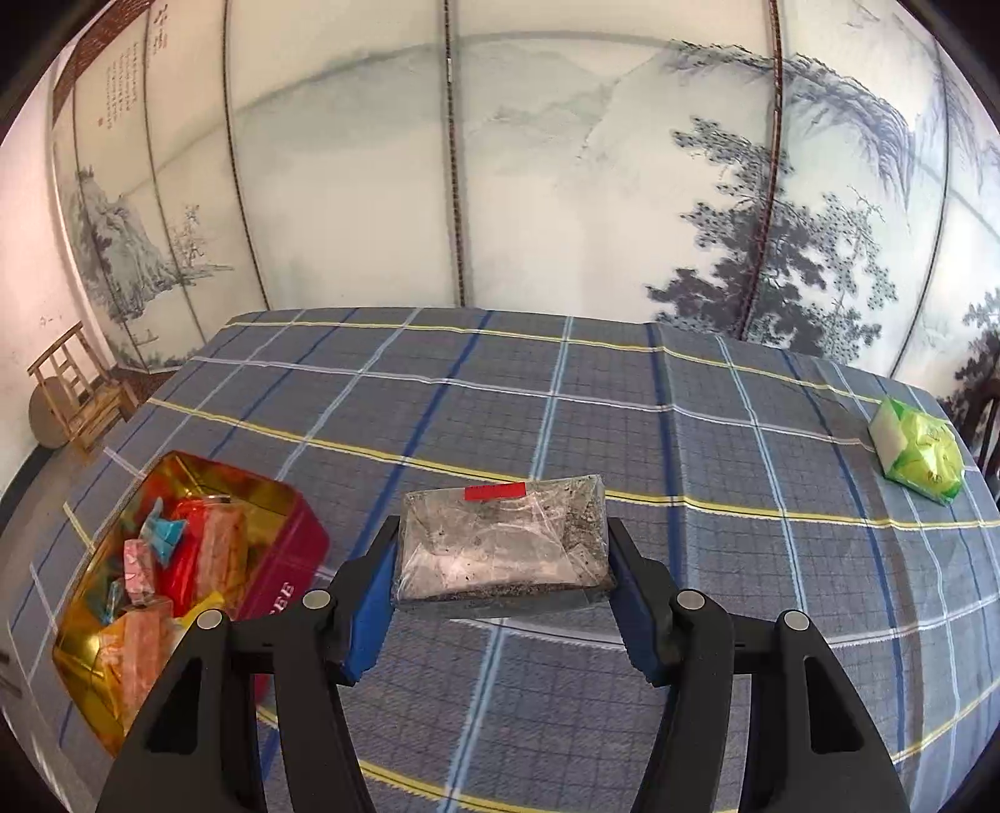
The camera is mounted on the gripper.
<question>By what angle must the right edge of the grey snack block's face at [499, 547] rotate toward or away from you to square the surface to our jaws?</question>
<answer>turn it away from me by 3°</answer>
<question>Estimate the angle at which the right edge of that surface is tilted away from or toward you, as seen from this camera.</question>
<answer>toward by 3°</answer>
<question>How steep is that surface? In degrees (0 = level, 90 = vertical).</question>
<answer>10°</answer>
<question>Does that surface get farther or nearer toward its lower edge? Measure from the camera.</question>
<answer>nearer</answer>
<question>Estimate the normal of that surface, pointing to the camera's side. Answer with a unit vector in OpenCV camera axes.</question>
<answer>x=-0.05, y=-0.66, z=-0.75</answer>
